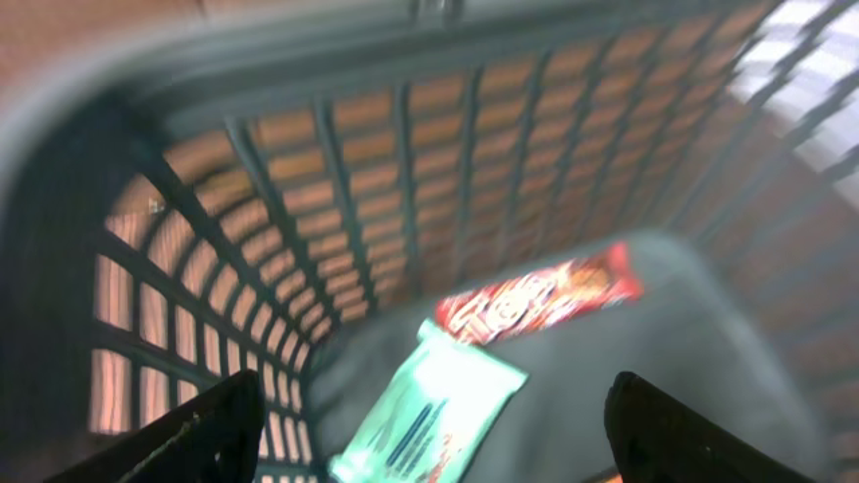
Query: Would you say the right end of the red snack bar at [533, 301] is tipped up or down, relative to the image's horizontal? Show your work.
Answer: Ends: right [635, 269]; left [439, 330]
Result: Up.
